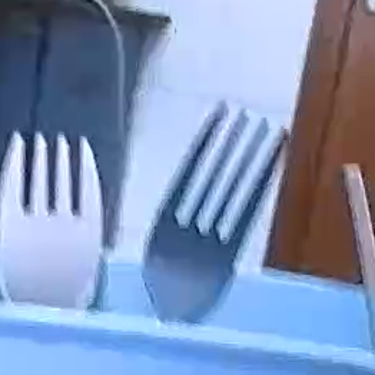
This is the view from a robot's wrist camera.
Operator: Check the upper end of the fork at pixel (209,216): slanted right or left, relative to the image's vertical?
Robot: Right.
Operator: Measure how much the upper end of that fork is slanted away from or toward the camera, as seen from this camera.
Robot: Toward by 8 deg.
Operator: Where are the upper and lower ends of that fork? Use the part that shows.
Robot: (257,114) and (163,319)
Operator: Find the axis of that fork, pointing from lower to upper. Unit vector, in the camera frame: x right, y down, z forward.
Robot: (0.39, -0.91, -0.11)
